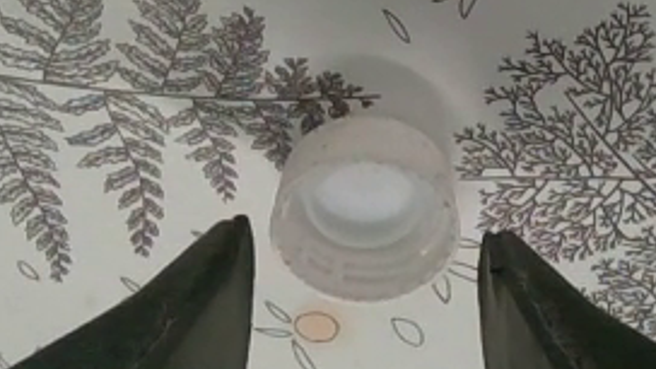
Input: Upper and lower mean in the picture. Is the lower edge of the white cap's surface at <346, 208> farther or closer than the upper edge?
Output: Farther
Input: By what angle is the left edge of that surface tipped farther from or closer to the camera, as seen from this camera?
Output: Farther from the camera by 2°
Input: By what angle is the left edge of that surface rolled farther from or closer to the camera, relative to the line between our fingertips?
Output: 0°
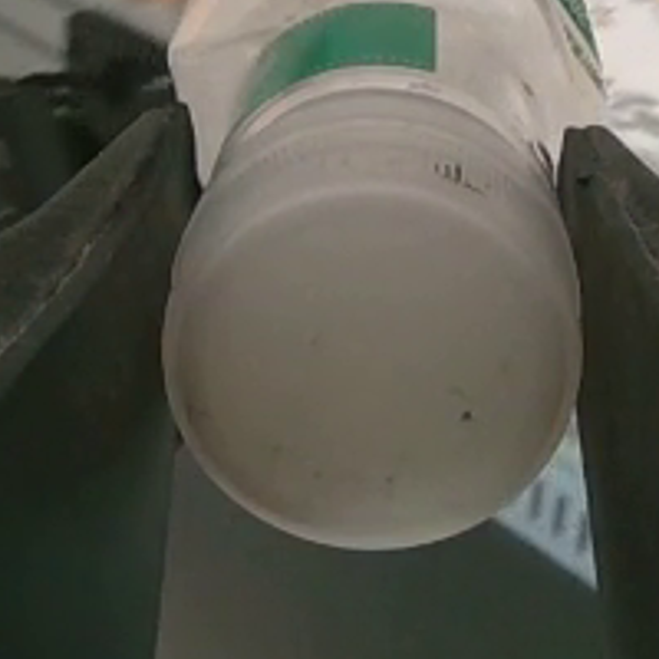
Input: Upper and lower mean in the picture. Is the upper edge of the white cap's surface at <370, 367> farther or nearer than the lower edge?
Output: Nearer
